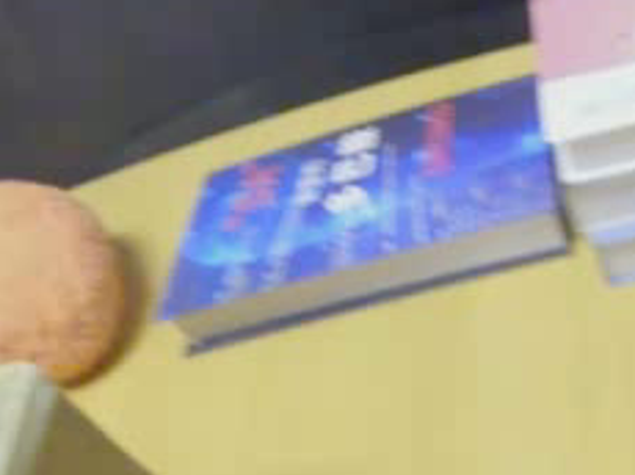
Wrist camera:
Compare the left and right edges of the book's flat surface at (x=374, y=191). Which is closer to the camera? The right edge
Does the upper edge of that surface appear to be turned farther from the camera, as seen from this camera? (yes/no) Yes
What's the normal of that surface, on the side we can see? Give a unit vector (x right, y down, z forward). (-0.45, -0.71, -0.54)
